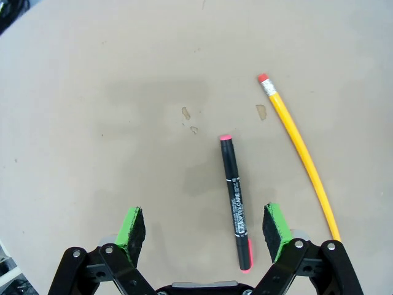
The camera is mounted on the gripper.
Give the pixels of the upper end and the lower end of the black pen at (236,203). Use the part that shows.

(224,135) and (246,272)

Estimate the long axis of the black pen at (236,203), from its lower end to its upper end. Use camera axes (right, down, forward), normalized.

(-0.20, -0.96, -0.17)

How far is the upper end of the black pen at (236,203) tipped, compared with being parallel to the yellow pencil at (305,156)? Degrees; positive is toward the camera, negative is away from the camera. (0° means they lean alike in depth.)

0

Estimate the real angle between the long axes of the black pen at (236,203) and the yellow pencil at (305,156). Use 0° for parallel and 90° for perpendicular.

21°

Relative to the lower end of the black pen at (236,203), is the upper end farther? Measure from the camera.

no

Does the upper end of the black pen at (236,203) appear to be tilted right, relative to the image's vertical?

no

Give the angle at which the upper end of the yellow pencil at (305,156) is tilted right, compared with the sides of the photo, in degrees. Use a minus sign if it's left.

-25

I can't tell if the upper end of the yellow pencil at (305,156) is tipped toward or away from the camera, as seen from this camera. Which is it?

toward

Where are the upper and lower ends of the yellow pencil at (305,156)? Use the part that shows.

(261,74) and (338,242)

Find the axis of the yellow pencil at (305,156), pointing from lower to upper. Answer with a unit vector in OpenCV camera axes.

(-0.54, -0.83, -0.14)

